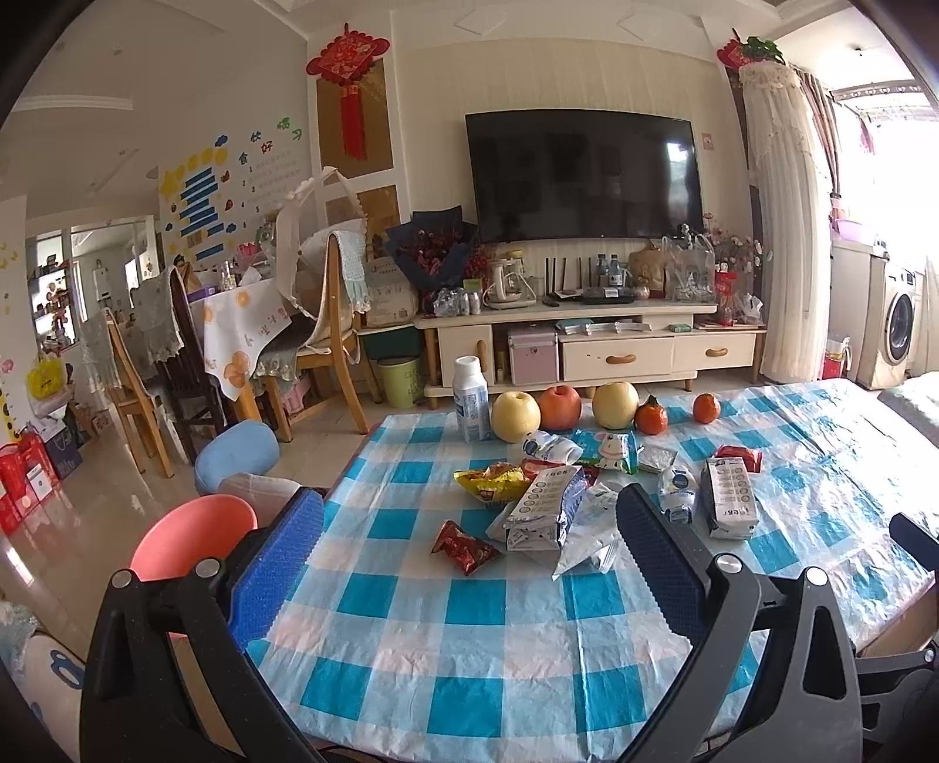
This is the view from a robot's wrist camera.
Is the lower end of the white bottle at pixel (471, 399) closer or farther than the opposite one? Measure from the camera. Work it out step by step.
Ends: lower (476, 442); upper (466, 356)
Axis, upper to lower (right, down, forward): [0.10, 0.95, 0.30]
Result: Farther.
